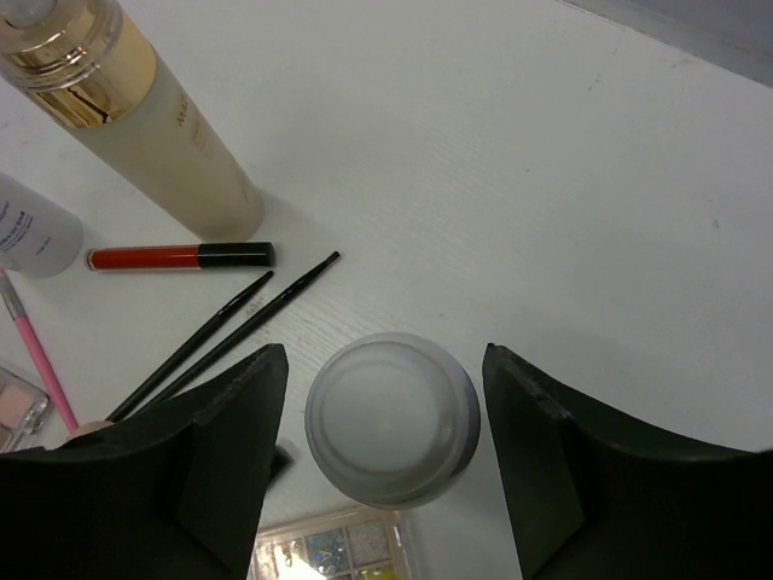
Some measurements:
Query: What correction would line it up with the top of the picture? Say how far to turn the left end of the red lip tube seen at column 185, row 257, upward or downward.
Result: turn it up by 2°
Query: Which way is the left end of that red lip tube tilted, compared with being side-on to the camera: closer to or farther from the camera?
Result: farther
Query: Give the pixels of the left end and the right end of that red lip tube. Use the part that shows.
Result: column 85, row 261 and column 274, row 253
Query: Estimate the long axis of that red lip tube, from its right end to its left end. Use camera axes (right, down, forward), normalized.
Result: (-1.00, 0.03, 0.10)
